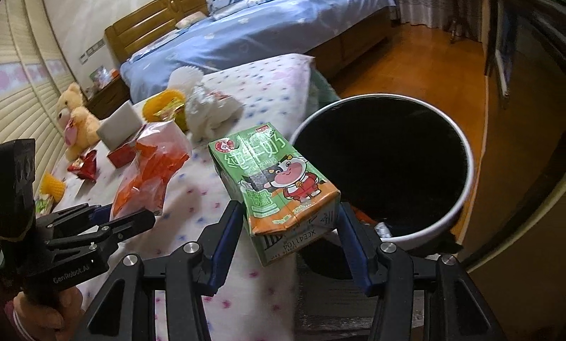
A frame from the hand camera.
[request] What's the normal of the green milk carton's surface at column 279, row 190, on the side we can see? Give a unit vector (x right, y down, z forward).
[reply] x=-0.10, y=-0.64, z=-0.76
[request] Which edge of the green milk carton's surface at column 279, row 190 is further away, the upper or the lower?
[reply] The upper edge
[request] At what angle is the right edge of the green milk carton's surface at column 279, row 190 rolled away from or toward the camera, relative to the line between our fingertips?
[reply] Toward the camera by 5 degrees
